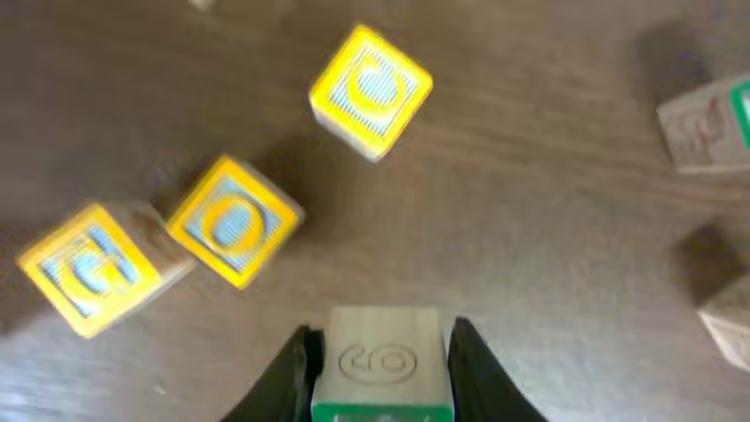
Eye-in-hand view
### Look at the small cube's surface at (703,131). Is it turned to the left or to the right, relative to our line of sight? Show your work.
Normal (right, down, forward): [-0.93, 0.37, -0.06]
Result: To the left

